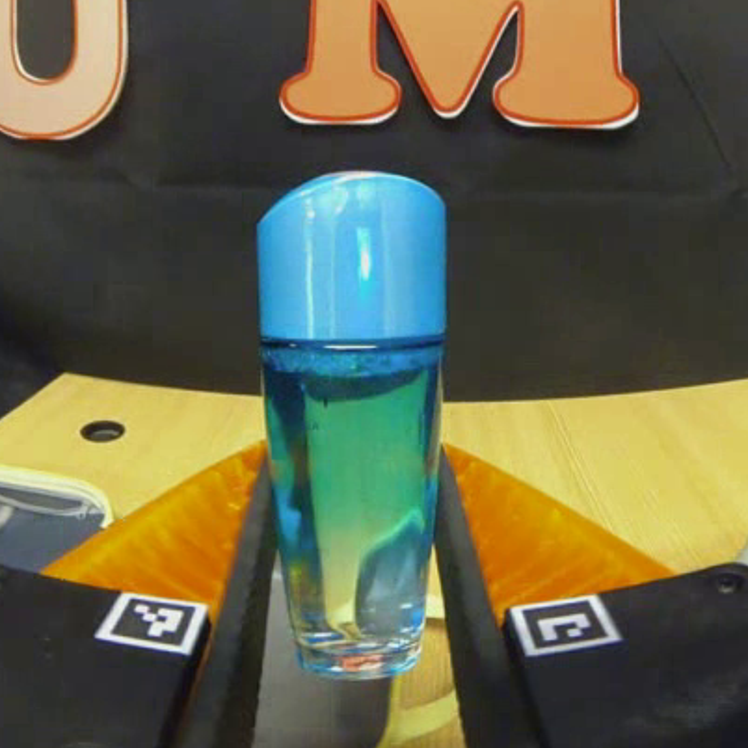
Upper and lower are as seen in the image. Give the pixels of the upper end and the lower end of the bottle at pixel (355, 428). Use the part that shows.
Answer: (360, 172) and (351, 678)
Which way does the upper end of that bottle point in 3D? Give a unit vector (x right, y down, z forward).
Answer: (0.02, -0.96, -0.27)
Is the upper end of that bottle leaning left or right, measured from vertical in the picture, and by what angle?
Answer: 1° right.
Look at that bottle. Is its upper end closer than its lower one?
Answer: Yep.
